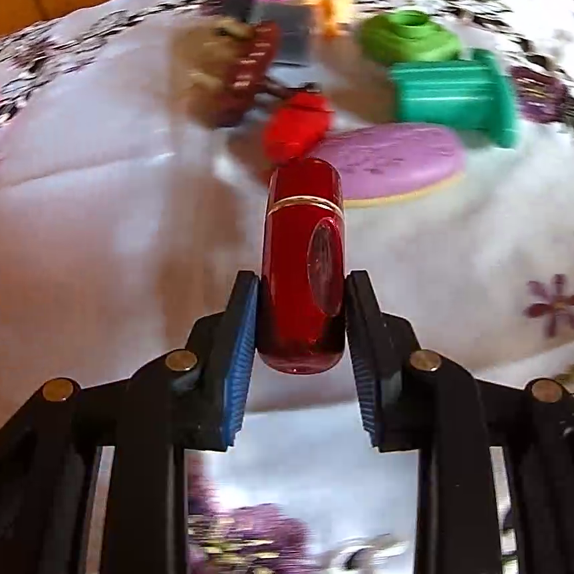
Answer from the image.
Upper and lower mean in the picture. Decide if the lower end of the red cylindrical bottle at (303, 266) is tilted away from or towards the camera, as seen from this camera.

Towards.

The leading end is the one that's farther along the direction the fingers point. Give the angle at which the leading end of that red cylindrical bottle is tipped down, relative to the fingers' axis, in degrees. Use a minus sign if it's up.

-37

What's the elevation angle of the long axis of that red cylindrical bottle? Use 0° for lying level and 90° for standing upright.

5 deg.

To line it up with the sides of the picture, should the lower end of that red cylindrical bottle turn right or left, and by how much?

Turn it 2 deg right.

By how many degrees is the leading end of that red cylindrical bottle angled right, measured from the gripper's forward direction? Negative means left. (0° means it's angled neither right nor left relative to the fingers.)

3

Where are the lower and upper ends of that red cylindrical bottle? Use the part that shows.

(299, 373) and (307, 157)

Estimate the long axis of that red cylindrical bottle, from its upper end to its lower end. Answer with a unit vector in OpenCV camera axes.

(-0.05, 0.92, -0.39)

